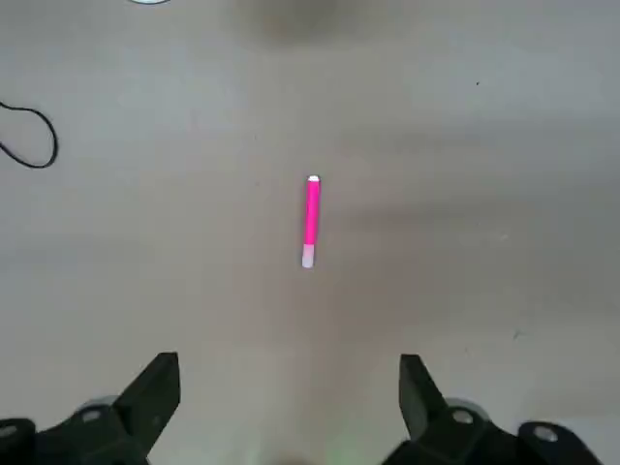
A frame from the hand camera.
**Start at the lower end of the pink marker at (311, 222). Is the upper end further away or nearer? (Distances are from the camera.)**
nearer

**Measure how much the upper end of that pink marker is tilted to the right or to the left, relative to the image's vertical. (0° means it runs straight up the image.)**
5° to the right

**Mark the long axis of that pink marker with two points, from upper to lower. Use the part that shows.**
(315, 175) and (307, 268)

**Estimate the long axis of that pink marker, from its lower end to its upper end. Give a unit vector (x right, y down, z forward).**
x=0.08, y=-0.96, z=-0.26

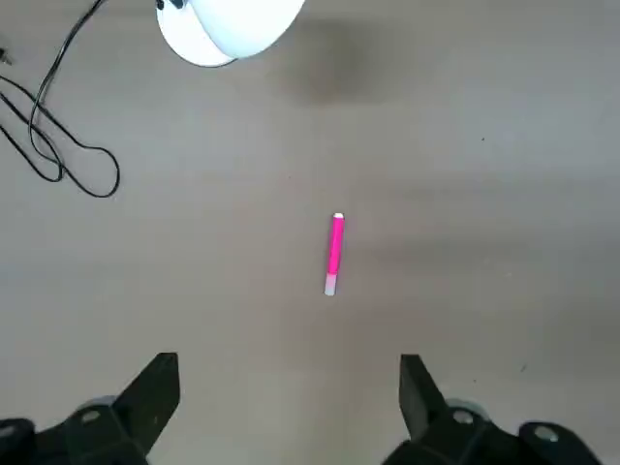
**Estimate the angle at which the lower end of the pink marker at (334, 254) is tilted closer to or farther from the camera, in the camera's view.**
12° farther from the camera

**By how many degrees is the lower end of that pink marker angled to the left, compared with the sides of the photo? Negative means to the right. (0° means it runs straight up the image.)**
7

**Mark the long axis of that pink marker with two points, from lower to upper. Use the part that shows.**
(329, 295) and (339, 213)

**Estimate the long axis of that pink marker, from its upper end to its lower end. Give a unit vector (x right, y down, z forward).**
x=-0.11, y=0.98, z=0.16

